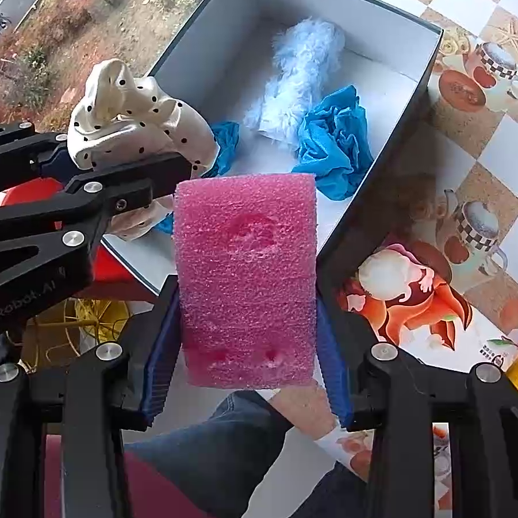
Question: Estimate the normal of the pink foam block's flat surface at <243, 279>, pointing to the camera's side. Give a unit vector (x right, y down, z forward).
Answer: x=-0.10, y=0.12, z=-0.99

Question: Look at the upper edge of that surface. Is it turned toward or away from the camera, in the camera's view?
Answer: Toward.

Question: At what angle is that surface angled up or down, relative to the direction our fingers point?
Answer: 19 degrees up.

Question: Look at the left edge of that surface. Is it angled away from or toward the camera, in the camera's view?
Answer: Away.

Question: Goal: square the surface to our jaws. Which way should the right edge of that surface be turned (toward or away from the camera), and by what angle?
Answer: Turn it 8 degrees away from the camera.

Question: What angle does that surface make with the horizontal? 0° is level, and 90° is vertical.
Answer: 13 degrees.

